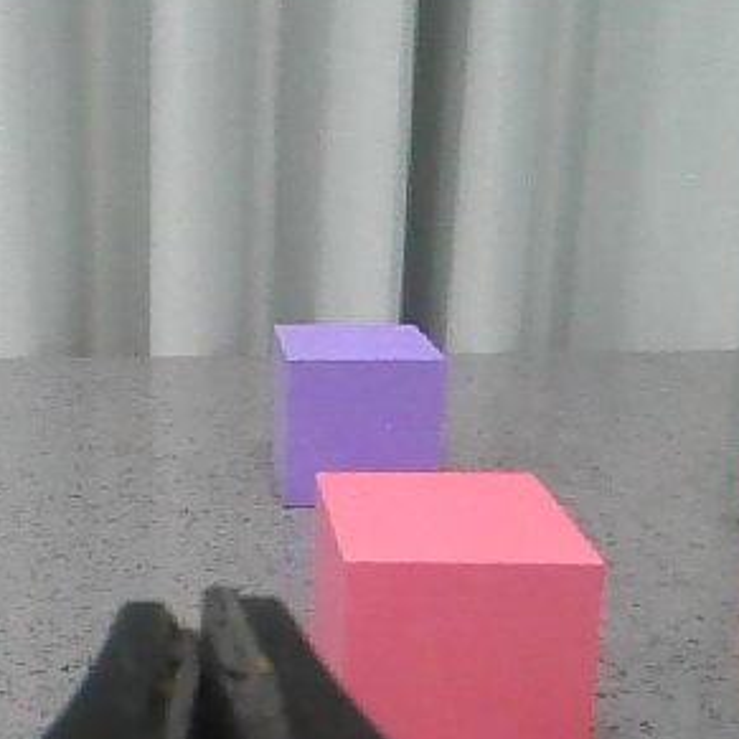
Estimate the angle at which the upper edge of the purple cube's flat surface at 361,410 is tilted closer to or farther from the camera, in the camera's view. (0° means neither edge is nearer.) 18 degrees closer to the camera
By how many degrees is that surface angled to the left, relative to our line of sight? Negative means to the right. -7
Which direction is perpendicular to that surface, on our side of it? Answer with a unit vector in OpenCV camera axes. (0.12, 0.28, -0.95)
